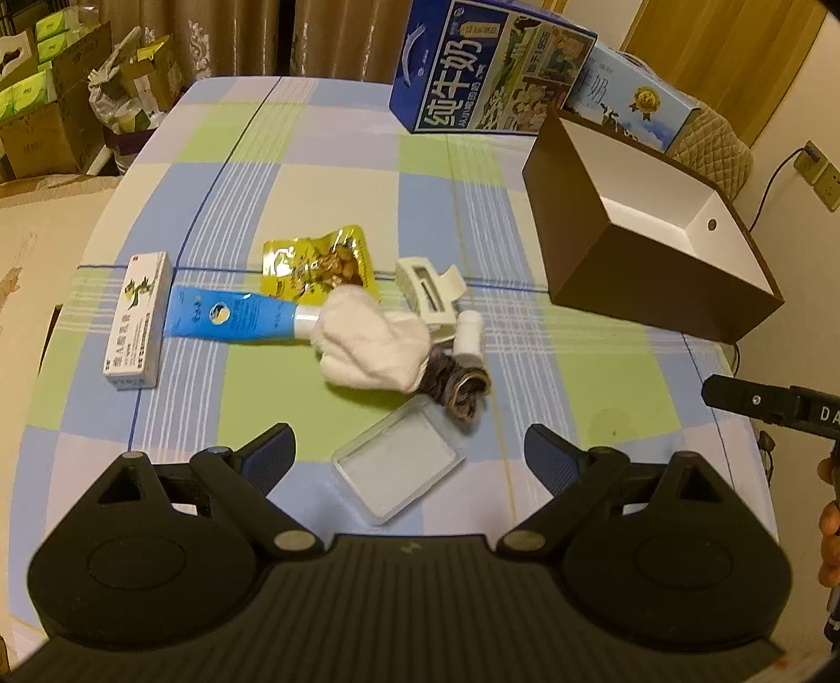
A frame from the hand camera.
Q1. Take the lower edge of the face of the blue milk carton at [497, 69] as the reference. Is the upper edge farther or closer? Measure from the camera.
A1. Closer

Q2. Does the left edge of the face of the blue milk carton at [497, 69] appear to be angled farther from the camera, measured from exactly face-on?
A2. No

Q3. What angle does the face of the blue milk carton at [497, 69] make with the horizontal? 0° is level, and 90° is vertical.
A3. 89°

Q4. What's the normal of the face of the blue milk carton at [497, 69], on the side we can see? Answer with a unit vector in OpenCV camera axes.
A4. x=0.41, y=0.83, z=-0.37

